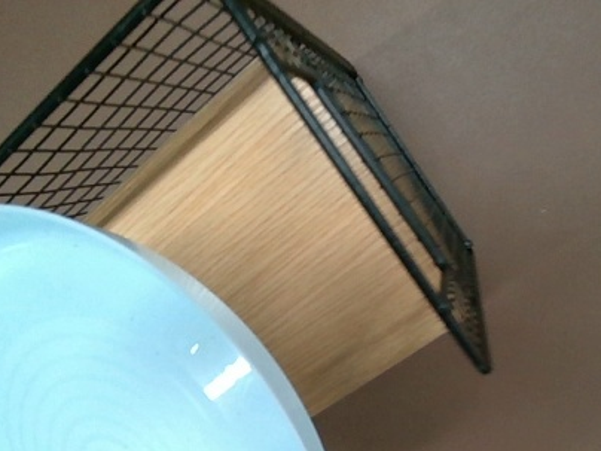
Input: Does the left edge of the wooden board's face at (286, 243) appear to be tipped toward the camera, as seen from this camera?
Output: No
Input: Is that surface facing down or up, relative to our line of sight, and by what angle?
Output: 10° down
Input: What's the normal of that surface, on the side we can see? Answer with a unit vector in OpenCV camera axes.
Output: (-0.25, 0.14, -0.96)
